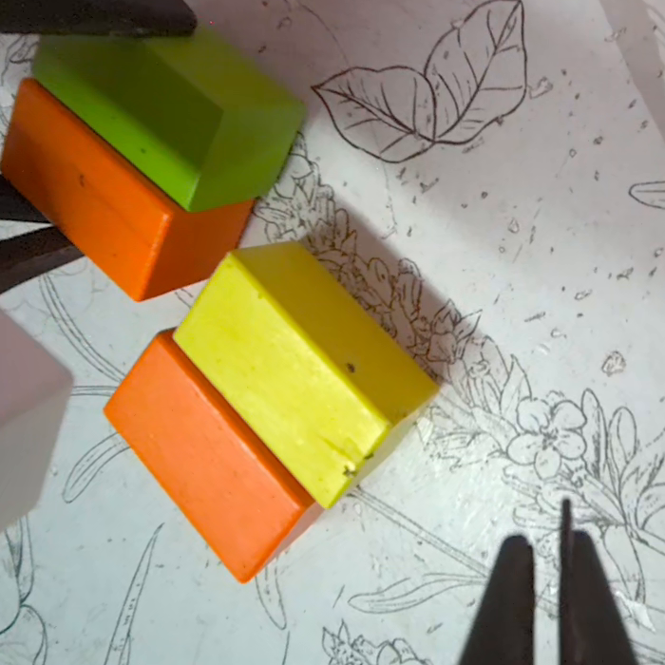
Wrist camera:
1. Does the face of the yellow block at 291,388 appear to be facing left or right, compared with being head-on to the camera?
left
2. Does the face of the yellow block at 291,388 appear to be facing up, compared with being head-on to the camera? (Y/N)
N
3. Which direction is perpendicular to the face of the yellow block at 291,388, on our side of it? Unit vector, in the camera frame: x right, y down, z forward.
[-0.54, 0.21, -0.82]
